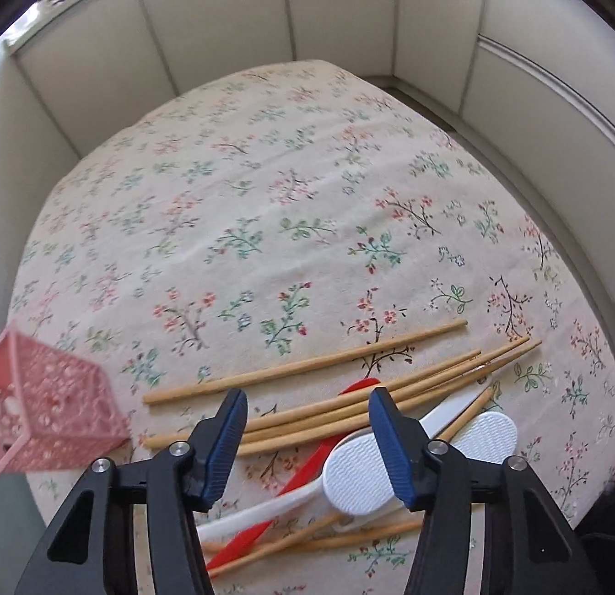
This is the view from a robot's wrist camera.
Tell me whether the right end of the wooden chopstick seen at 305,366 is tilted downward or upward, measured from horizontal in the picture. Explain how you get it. Ends: right 466,321; left 142,399
Result: upward
